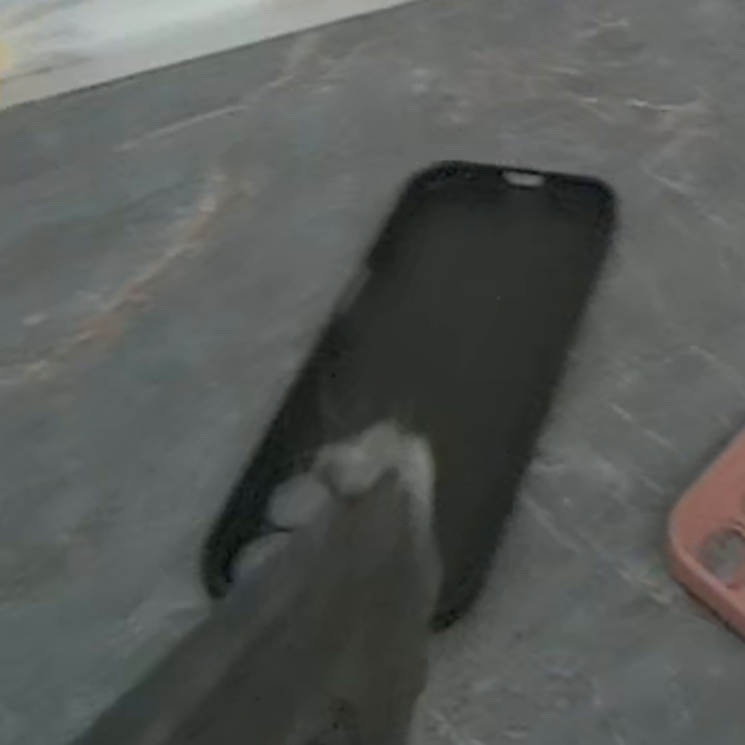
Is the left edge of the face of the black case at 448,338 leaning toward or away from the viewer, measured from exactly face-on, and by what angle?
away from the viewer by 10°
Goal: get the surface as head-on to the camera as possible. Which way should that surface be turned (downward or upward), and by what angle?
turn it downward by 40°
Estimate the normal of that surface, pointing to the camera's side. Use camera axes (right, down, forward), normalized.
[-0.16, -0.63, -0.76]
